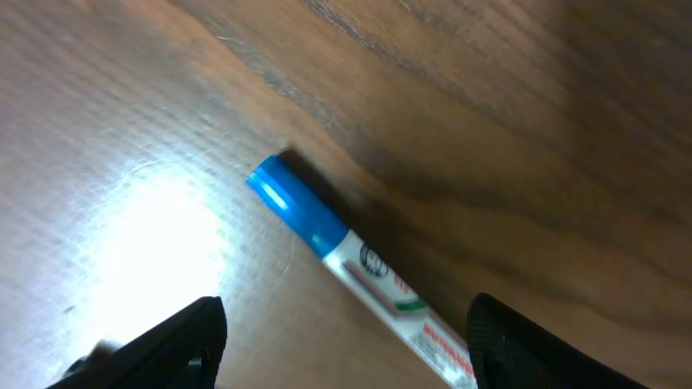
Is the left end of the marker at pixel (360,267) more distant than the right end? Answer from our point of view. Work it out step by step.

Ends: left (258,166); right (479,384)
Axis, right to left (right, down, forward): x=-0.70, y=-0.71, z=-0.10
Result: no

